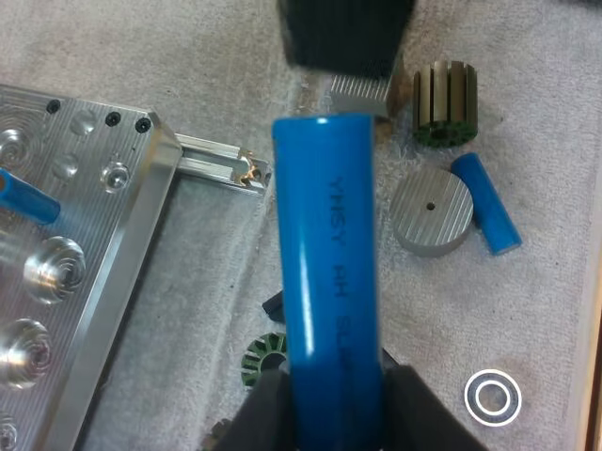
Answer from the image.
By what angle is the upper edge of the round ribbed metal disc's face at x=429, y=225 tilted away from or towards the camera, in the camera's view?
17° away from the camera.

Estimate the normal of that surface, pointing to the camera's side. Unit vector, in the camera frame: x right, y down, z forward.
x=-0.28, y=-0.29, z=-0.91

